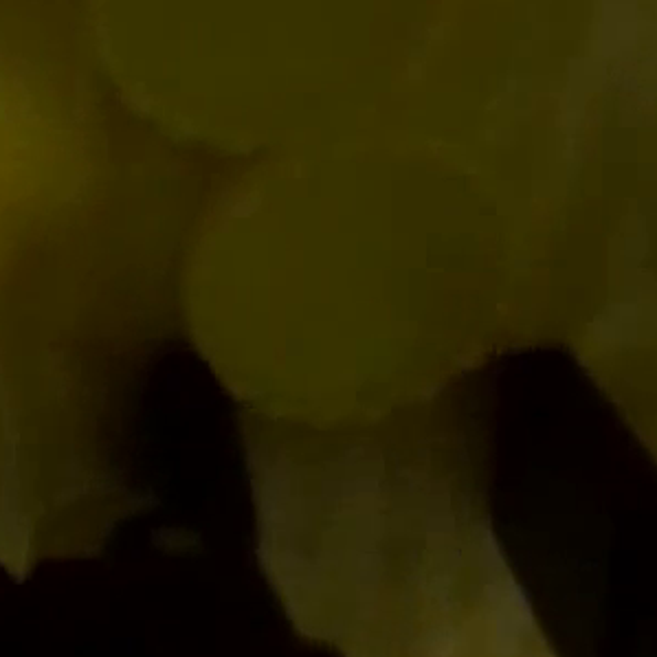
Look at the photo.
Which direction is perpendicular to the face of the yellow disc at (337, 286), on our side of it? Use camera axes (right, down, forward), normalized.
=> x=0.20, y=0.39, z=-0.90
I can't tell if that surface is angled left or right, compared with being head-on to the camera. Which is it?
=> right
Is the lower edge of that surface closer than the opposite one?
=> no
